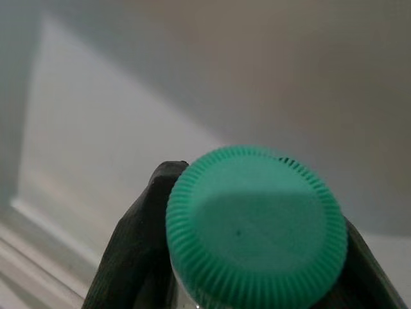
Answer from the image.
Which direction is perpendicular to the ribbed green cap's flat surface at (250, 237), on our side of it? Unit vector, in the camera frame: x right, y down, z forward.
[0.08, -0.14, -0.99]
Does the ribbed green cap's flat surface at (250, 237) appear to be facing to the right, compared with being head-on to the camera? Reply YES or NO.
YES
